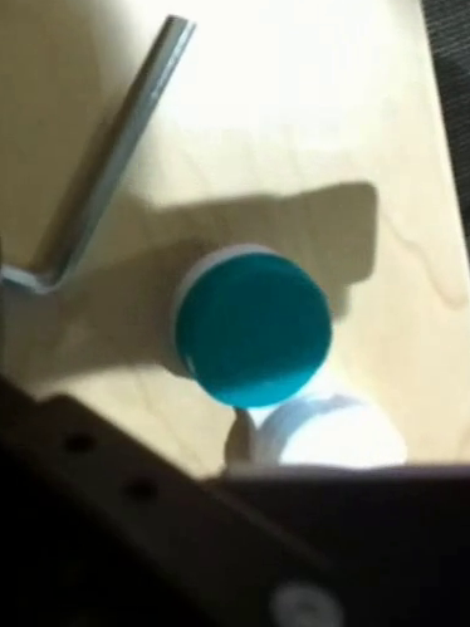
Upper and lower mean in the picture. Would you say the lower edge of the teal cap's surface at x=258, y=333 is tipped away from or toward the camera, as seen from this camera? Away
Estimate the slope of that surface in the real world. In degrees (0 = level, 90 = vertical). 8 degrees
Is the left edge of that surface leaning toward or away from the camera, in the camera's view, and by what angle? Toward by 17 degrees
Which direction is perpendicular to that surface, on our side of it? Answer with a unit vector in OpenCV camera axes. x=0.24, y=0.34, z=-0.91
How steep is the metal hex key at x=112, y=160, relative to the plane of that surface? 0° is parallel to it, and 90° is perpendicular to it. 0 degrees
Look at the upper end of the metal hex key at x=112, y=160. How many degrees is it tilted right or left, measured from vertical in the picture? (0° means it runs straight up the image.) Right by 27 degrees
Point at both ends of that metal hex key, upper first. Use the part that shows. x=184, y=18 and x=41, y=301
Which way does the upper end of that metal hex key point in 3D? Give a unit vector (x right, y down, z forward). x=0.47, y=-0.86, z=-0.19
